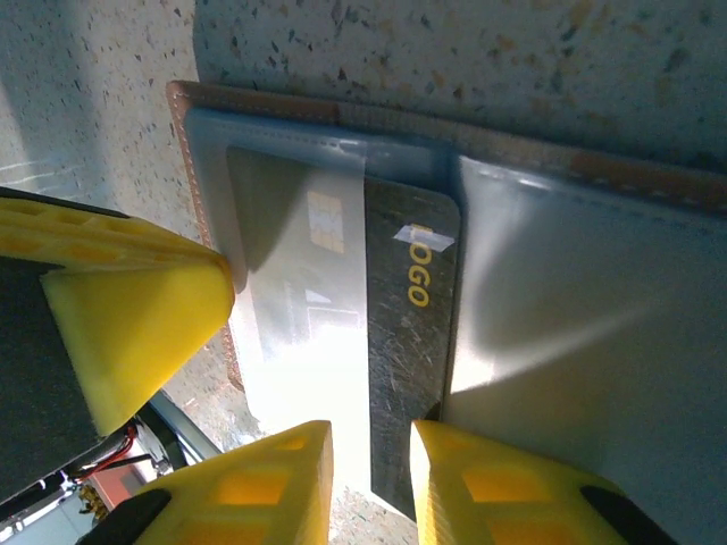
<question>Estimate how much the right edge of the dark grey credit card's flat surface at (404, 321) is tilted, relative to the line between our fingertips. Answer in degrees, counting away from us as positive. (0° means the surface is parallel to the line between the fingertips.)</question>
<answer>-36</answer>
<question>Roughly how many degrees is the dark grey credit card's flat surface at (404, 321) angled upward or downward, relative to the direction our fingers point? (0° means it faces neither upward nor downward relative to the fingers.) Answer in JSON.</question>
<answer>{"direction": "down", "degrees": 6}</answer>
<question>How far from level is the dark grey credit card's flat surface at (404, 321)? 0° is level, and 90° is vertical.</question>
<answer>6 degrees.</answer>
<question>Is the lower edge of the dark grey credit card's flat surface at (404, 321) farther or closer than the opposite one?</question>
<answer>Farther.</answer>
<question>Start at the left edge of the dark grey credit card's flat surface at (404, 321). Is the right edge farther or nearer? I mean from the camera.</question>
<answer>Nearer.</answer>
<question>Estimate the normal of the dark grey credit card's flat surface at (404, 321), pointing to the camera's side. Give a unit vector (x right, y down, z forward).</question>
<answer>(-0.59, 0.43, -0.68)</answer>
